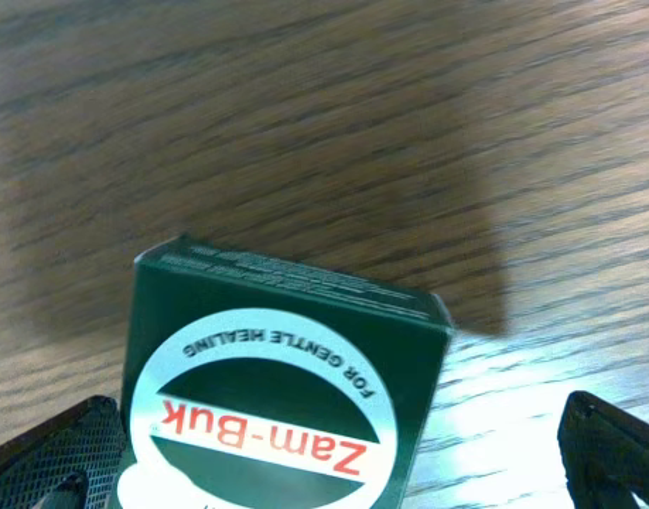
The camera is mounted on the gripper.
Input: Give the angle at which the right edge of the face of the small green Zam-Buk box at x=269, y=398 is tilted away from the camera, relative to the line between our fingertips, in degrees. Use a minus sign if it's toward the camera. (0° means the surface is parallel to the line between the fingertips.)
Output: -3
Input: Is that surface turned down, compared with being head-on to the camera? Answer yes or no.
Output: Yes
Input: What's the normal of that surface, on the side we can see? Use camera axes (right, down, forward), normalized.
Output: (-0.06, 0.17, -0.98)
